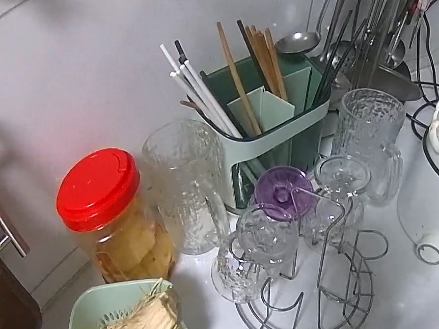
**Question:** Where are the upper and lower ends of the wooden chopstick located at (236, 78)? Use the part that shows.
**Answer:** (216, 22) and (258, 135)

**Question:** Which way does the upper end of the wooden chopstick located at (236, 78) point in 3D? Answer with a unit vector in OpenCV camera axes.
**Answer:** (-0.42, -0.80, -0.42)

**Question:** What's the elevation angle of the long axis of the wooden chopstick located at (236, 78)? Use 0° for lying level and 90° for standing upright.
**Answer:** 67 degrees.

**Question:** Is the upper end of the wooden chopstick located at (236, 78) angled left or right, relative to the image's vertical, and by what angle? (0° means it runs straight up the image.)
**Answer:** 20 degrees left.

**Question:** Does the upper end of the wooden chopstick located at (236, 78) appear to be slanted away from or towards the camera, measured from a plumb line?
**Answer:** Away from the camera.

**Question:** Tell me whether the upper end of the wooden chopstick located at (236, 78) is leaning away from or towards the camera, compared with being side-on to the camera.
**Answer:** Towards the camera.

